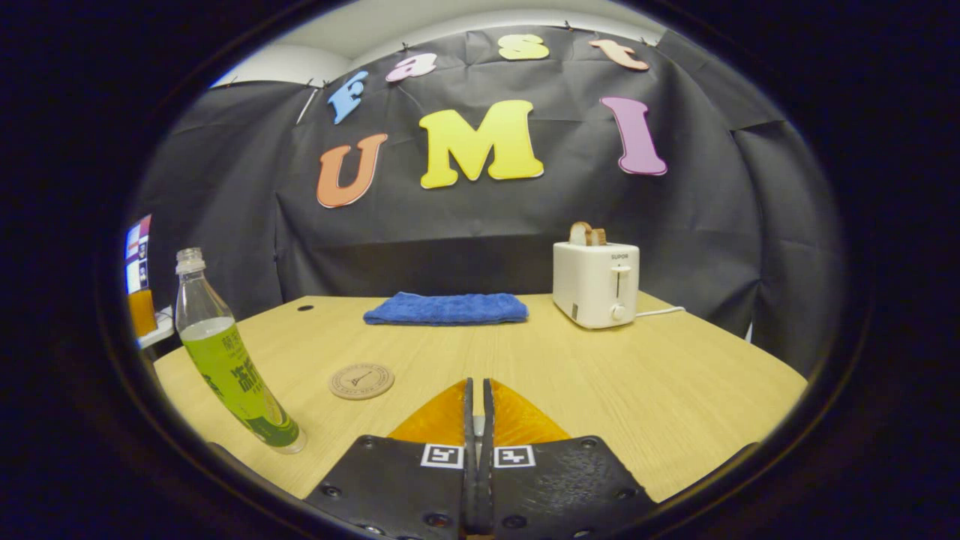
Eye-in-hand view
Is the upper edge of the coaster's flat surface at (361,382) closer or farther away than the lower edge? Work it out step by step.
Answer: Normal (right, down, forward): x=-0.05, y=-0.99, z=-0.13
Result: farther away
